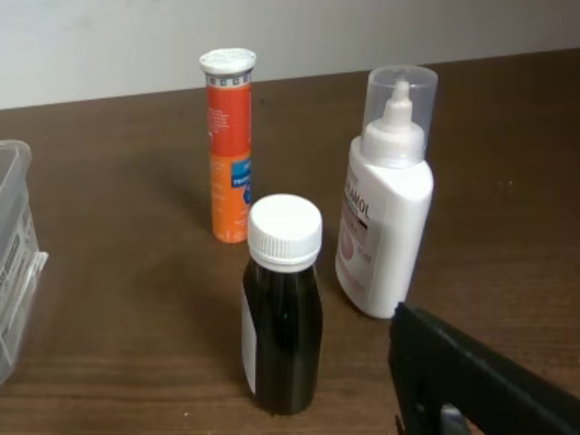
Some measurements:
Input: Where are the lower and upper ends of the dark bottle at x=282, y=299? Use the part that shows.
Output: x=279, y=414 and x=284, y=195
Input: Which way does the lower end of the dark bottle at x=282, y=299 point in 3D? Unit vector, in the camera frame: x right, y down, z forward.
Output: (-0.04, 0.86, 0.52)
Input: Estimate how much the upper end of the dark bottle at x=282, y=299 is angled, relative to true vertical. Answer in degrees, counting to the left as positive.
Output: 1
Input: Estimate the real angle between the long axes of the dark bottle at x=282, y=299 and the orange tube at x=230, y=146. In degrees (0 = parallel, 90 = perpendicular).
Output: 10°
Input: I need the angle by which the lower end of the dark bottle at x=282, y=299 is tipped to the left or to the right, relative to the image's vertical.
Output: 1° left
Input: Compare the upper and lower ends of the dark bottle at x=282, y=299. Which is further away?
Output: Lower
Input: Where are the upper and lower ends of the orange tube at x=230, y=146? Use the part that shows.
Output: x=229, y=49 and x=231, y=242
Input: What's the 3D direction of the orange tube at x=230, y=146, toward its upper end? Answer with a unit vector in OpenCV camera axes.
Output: (0.07, -0.76, -0.65)
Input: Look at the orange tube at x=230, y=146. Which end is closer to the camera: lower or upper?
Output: Upper
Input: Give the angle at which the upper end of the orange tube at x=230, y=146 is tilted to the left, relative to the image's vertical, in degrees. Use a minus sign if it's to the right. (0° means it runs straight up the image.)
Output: 1
